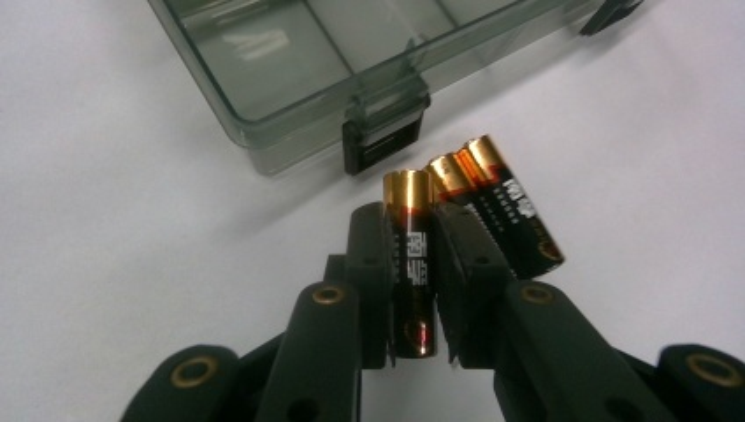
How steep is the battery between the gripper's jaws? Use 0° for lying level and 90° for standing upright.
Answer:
3°
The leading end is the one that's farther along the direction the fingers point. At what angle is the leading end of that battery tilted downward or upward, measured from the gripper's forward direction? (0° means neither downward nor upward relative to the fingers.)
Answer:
63° up
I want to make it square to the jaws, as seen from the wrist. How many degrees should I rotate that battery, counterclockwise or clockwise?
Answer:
turn it 2° CW
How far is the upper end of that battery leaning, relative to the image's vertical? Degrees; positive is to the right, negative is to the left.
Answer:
-3
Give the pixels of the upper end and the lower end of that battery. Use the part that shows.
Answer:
(406, 171) and (416, 357)
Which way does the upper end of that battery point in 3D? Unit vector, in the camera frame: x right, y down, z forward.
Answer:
(-0.04, -0.99, 0.16)
